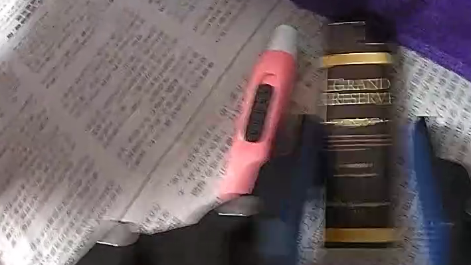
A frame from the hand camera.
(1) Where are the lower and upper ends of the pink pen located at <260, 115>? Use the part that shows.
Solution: <232, 203> and <291, 26>
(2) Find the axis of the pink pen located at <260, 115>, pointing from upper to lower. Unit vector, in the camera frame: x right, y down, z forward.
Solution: (-0.32, 0.89, -0.32)
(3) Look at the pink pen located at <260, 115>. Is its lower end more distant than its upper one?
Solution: no
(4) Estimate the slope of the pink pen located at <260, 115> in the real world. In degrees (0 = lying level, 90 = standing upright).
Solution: 6 deg
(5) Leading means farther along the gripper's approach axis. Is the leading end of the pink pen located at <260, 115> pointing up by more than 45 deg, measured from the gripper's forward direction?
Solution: no
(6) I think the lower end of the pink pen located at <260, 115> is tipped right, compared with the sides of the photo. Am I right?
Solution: no
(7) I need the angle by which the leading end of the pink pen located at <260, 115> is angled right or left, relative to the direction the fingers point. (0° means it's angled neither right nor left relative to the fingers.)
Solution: 12 deg right
